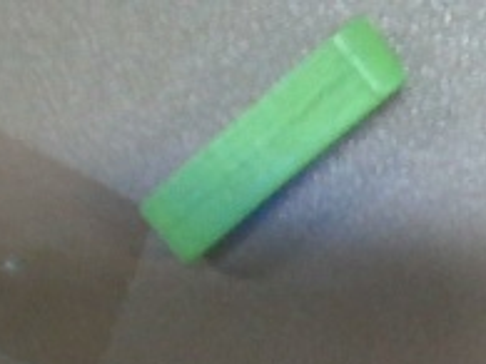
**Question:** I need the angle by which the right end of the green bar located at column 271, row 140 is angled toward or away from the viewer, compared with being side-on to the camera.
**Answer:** toward the viewer by 6 degrees

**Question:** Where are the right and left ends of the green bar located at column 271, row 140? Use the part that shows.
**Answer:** column 386, row 40 and column 161, row 236

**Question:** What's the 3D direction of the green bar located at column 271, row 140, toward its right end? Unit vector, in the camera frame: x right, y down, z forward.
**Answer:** x=0.76, y=-0.63, z=-0.15

